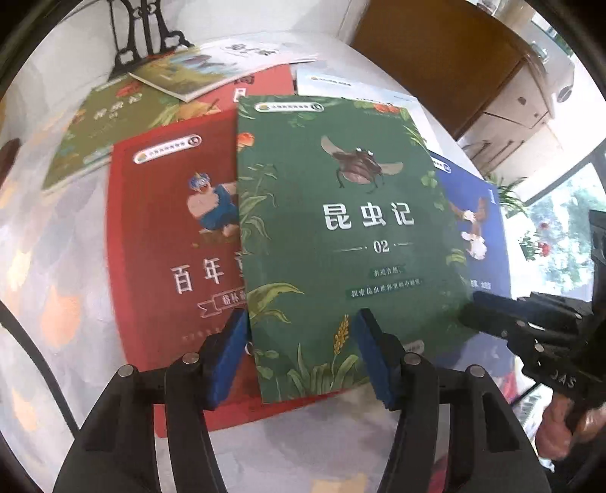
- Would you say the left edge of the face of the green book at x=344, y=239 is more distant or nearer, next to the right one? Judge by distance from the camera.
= Nearer.
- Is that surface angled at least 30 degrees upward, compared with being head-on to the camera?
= No.
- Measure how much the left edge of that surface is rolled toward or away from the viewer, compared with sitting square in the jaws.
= 8 degrees toward.
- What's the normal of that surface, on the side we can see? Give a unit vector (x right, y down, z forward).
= [0.17, -0.28, -0.95]
